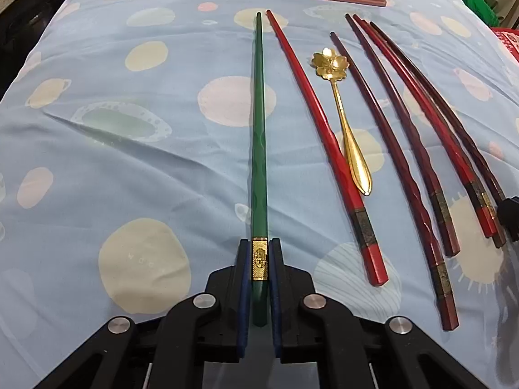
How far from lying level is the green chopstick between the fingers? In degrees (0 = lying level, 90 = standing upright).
2 degrees.
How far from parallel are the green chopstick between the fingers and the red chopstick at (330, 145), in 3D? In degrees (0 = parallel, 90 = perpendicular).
12 degrees.
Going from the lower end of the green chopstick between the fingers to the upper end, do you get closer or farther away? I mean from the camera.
Farther away.
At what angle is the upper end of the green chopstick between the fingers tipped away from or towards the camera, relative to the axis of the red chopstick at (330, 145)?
Away by 3 degrees.
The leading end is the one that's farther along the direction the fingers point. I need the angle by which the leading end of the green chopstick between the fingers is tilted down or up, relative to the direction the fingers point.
Up by 44 degrees.
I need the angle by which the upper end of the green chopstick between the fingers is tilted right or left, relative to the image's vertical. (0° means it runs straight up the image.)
0 degrees.
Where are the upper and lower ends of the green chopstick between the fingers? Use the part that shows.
(257, 12) and (260, 326)
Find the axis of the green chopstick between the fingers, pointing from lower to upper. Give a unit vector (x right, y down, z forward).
(-0.01, -0.89, 0.45)
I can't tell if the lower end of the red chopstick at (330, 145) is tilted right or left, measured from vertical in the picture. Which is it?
Right.
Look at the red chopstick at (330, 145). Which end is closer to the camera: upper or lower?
Lower.
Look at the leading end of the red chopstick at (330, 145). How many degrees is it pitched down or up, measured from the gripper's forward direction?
Up by 46 degrees.
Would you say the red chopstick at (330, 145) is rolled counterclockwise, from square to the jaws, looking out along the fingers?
Yes.
